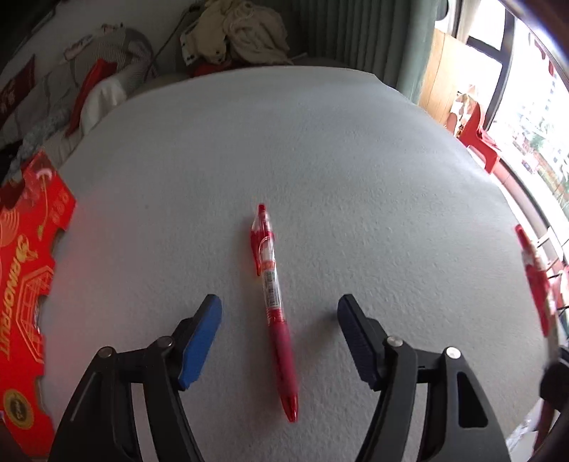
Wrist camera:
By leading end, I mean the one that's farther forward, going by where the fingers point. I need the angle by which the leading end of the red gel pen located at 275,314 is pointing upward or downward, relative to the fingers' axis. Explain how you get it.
Ends: upper 256,204; lower 296,422
Axis, lower to upper (right, down, forward): x=-0.19, y=-0.80, z=0.57
Fingers: x=-0.04, y=-0.21, z=0.98
Result: up by 42 degrees

